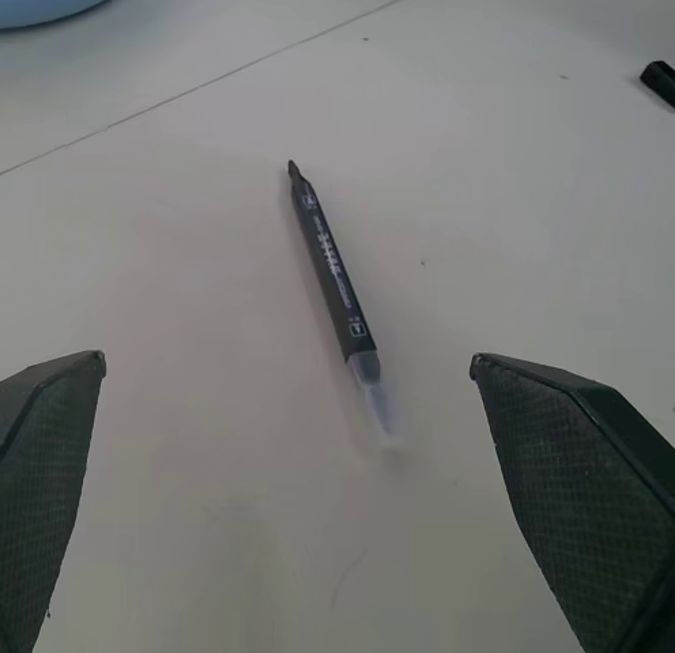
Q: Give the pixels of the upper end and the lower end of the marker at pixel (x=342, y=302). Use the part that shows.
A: (x=292, y=161) and (x=392, y=445)
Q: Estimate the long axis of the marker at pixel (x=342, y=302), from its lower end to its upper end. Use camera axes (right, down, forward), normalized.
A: (-0.27, -0.81, 0.53)
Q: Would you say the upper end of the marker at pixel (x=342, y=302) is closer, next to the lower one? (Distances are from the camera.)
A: no
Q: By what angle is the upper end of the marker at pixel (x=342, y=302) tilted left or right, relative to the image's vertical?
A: 19° left
